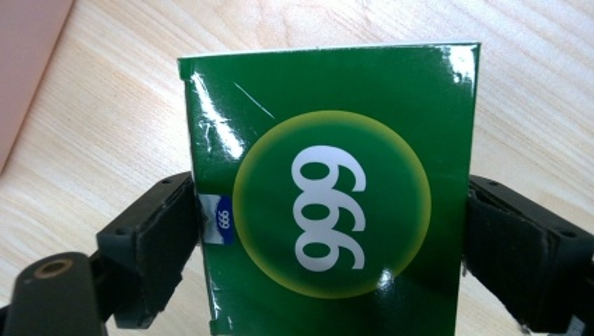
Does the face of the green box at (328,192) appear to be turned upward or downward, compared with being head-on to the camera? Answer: Downward.
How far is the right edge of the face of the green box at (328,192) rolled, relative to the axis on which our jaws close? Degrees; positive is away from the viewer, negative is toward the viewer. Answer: -4
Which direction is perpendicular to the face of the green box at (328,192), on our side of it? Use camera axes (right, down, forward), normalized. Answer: x=-0.07, y=0.23, z=-0.97
